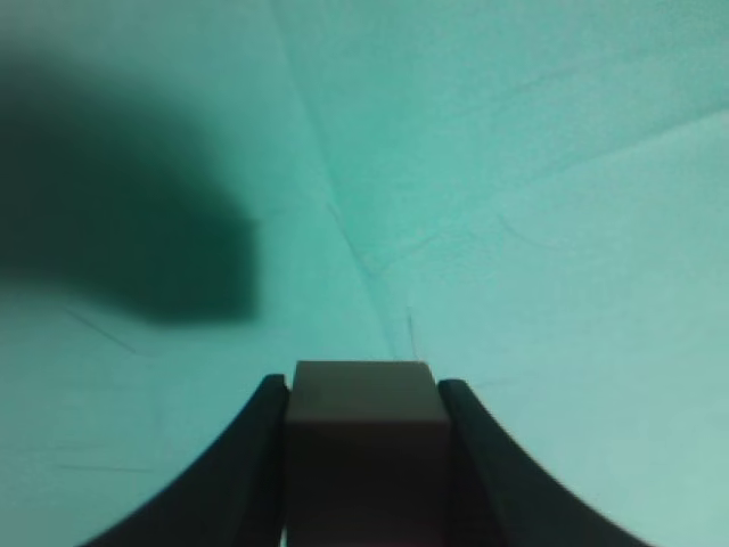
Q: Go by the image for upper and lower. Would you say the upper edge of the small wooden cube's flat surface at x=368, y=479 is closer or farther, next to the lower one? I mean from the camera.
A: closer
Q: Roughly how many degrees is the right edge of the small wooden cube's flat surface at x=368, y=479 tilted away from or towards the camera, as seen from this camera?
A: 5 deg away from the camera
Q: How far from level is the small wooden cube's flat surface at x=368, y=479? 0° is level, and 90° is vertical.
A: 5 deg
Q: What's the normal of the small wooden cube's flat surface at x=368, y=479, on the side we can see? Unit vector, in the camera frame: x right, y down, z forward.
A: x=0.07, y=0.18, z=-0.98
